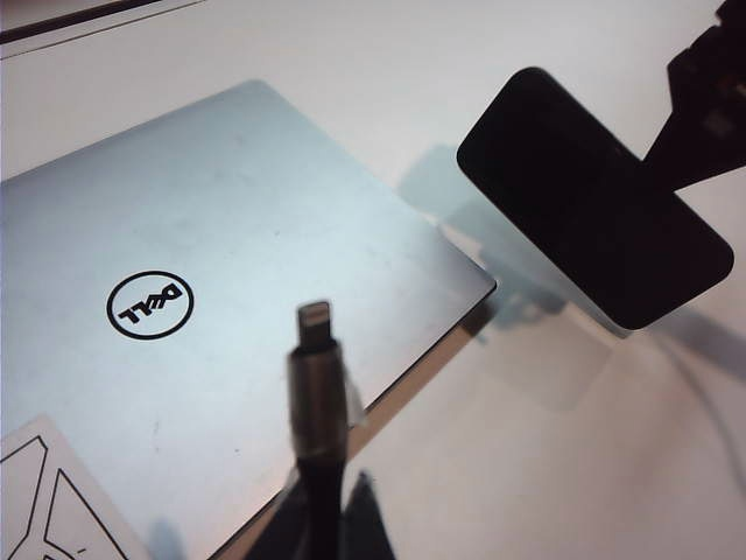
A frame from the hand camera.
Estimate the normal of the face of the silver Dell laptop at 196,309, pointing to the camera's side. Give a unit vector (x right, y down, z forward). x=0.19, y=-0.55, z=-0.81
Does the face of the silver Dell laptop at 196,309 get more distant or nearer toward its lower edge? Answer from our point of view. nearer
